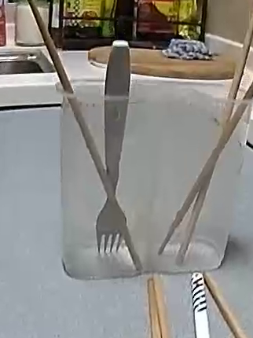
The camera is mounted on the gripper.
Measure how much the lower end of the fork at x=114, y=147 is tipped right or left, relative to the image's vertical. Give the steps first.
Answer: Ends: lower x=109, y=254; upper x=118, y=40
Result: 2° left
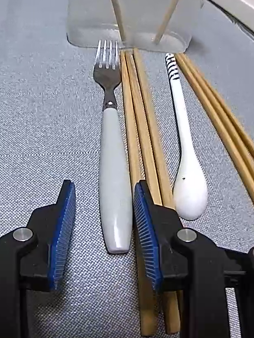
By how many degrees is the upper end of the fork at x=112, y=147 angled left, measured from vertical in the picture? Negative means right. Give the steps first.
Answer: Ends: upper x=105, y=40; lower x=118, y=253
Result: 4
